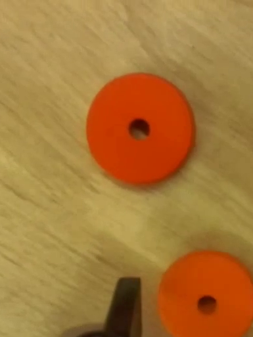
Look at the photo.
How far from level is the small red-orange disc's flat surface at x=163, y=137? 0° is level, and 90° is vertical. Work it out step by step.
Normal (right, down, forward): [-0.14, 0.07, -0.99]
Up: [-0.12, 0.08, -0.99]
Result: 1°
